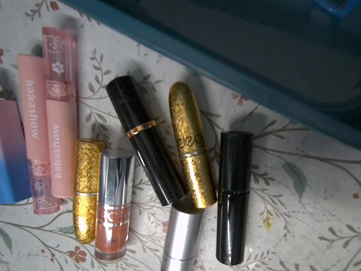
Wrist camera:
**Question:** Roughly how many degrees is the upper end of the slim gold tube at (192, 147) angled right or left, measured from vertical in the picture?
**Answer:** 12 deg left.

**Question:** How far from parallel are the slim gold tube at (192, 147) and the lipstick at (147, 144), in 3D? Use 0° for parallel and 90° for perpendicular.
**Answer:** 14 deg.

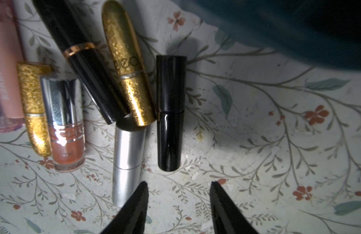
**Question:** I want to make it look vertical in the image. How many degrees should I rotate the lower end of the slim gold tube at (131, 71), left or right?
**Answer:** Turn it 17 deg left.

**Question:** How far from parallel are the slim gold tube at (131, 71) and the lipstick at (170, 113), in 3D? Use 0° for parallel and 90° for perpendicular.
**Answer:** 15 deg.

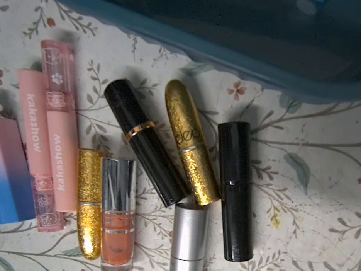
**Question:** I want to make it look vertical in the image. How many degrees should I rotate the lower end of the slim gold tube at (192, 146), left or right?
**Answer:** Turn it 17 deg left.

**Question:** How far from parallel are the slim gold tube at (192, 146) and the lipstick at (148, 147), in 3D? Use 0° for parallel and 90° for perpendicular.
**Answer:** 12 deg.

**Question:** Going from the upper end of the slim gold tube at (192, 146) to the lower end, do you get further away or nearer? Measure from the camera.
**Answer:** Nearer.

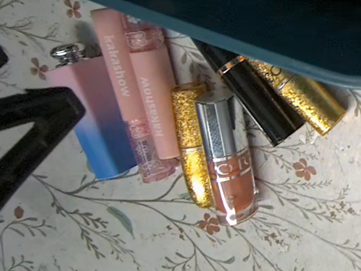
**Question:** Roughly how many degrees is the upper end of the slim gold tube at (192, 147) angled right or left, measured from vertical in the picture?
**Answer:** 10 deg left.

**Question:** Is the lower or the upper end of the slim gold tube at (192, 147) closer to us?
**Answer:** The upper end.

